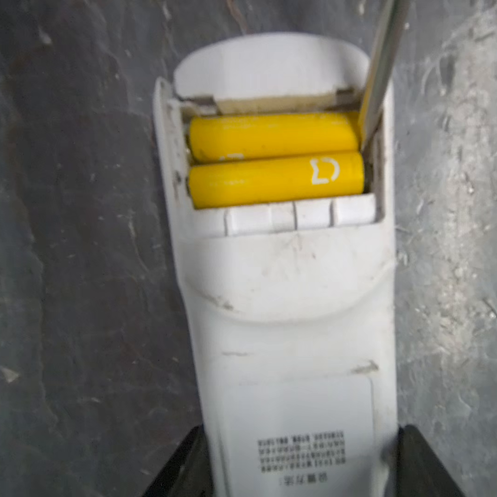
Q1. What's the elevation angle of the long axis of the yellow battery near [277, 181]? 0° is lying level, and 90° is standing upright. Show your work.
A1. Ends: right [363, 171]; left [189, 191]
Axis, left to right (right, down, forward): [0.98, -0.11, -0.17]
Up: [-0.20, 0.11, -0.97]
Result: 3°

